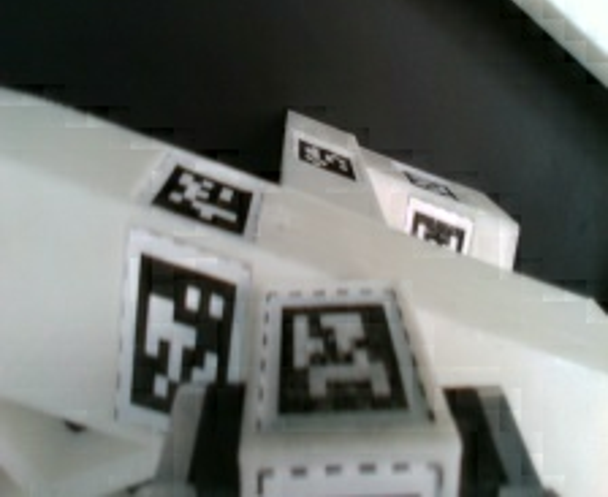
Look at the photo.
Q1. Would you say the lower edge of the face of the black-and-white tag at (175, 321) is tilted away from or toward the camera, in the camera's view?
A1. Away from the camera

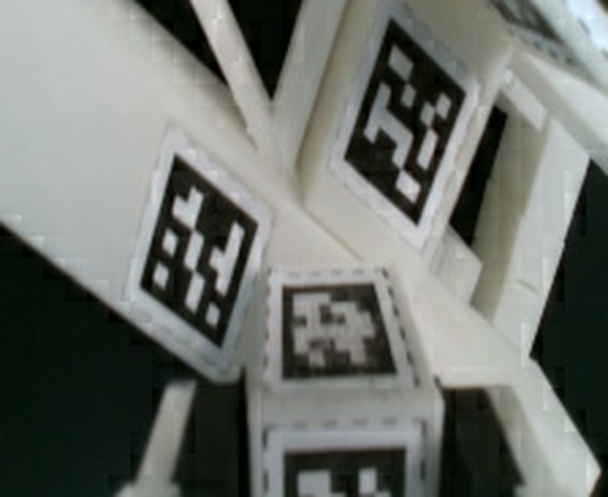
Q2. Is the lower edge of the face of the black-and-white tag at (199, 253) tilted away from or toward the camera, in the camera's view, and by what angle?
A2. Away from the camera by 24°

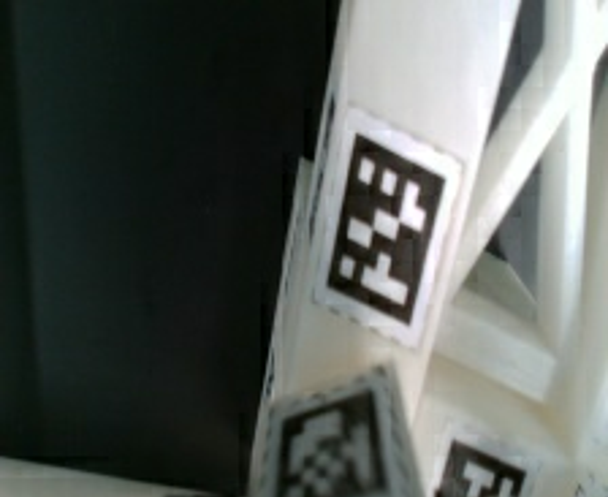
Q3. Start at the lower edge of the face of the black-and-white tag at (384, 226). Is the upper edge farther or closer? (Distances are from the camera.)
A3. Closer

